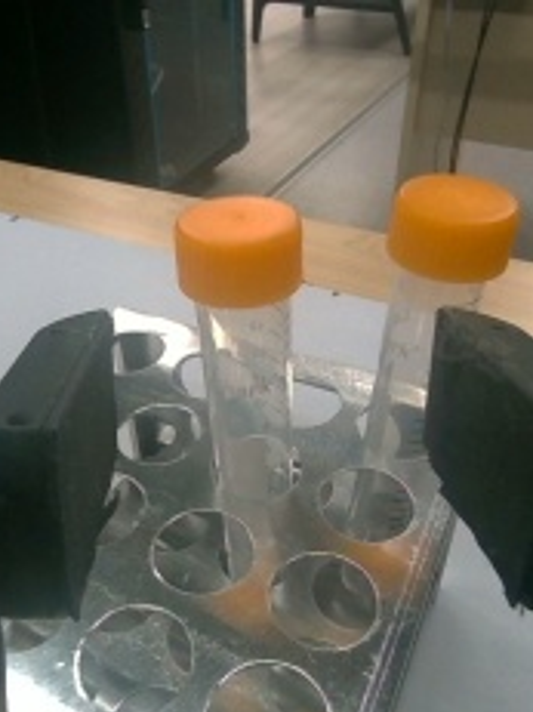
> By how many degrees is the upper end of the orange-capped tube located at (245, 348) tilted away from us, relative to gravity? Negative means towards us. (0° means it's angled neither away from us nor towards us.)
0
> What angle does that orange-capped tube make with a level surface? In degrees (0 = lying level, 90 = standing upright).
89°
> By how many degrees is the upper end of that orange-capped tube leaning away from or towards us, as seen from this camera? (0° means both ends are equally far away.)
towards by 41°
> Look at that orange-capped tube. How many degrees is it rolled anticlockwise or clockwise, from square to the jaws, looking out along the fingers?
anticlockwise by 4°
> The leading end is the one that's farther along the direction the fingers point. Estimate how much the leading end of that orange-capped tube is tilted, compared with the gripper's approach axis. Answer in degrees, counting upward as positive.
-68
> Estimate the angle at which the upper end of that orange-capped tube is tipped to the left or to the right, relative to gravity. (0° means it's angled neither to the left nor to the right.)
left by 1°
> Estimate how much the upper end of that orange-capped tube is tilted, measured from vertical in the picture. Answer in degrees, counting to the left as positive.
3
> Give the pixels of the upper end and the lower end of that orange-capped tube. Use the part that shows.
(238, 197) and (252, 497)
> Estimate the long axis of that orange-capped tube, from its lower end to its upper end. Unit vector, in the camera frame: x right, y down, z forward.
(-0.02, -0.78, -0.63)
